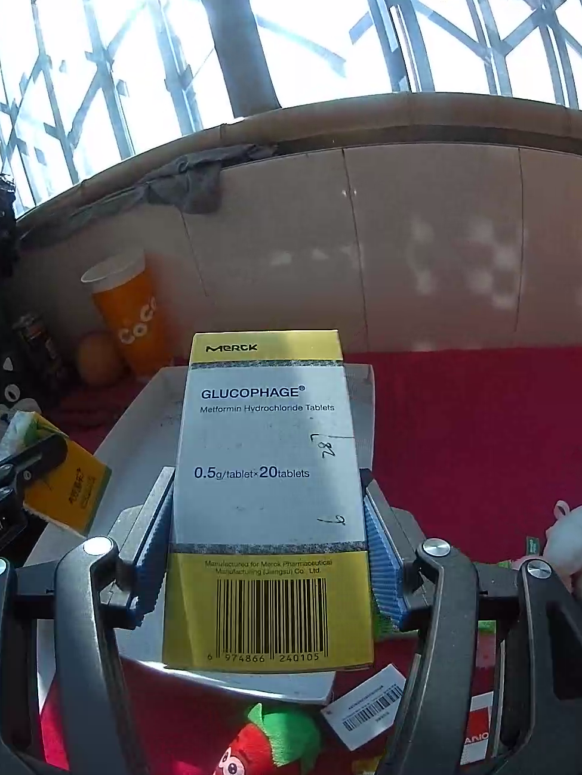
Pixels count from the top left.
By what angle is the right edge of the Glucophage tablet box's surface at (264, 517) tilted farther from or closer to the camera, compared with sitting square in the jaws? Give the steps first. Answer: Normal (right, down, forward): x=0.03, y=-0.60, z=-0.80
Line between the fingertips: x=1.00, y=0.00, z=0.07
Result: 2 degrees closer
